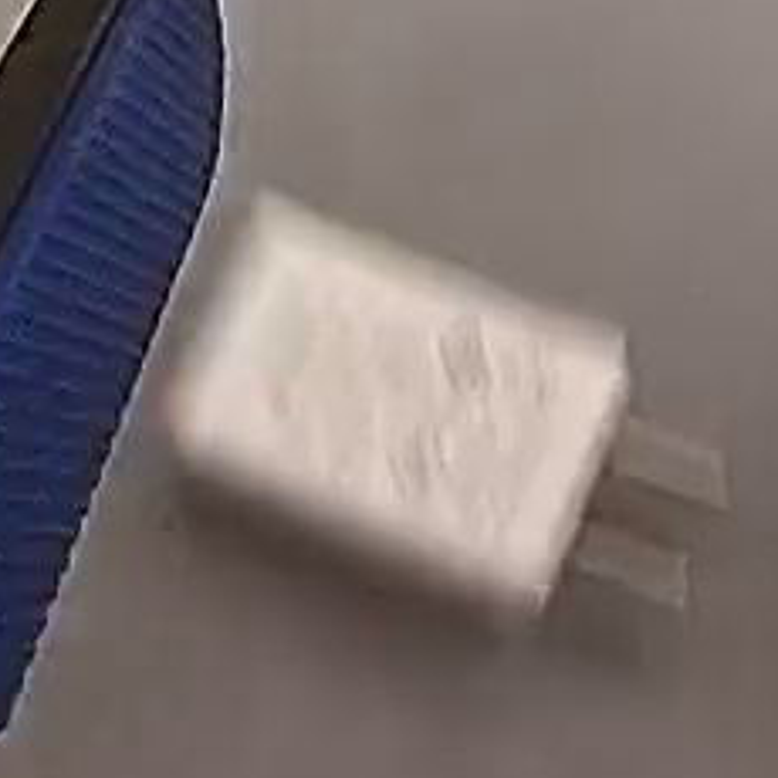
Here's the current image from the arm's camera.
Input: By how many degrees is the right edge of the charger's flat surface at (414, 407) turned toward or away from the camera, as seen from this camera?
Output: Toward by 1 degree.
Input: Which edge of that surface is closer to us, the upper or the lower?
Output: Lower.
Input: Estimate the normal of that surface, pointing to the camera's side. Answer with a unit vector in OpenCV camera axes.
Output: x=-0.02, y=-0.26, z=-0.97
